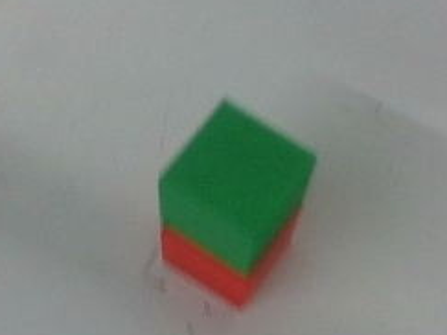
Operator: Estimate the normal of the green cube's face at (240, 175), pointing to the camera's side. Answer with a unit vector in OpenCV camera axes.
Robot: [0.09, -0.48, -0.87]
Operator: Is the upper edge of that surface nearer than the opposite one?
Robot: no
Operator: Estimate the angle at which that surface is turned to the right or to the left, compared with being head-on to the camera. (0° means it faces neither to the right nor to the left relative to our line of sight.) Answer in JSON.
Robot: {"direction": "right", "degrees": 7}
